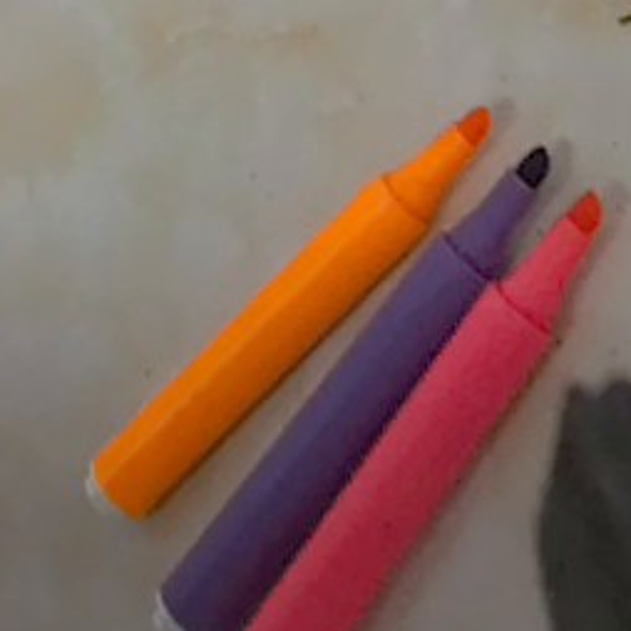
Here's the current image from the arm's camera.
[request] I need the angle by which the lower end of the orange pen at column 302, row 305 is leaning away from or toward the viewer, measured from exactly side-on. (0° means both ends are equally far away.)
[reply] away by 18°
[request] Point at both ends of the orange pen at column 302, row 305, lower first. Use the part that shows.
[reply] column 102, row 506 and column 490, row 115
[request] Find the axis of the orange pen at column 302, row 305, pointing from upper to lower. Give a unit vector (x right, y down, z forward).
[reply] x=-0.72, y=0.62, z=0.30
